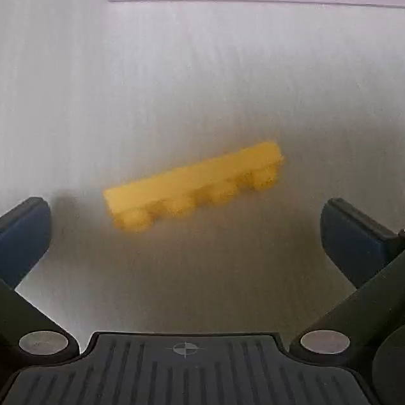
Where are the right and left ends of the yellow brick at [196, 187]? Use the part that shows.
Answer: [283, 156] and [108, 215]
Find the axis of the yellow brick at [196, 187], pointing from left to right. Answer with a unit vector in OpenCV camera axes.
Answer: x=0.93, y=-0.32, z=0.20
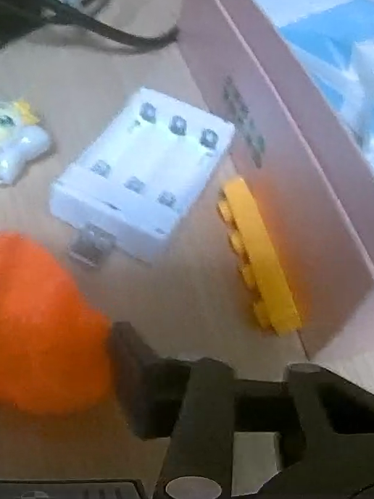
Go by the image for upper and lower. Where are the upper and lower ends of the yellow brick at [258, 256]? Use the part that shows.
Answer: [229, 179] and [284, 334]
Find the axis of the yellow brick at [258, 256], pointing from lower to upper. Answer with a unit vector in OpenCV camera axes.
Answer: x=-0.25, y=-0.84, z=0.48
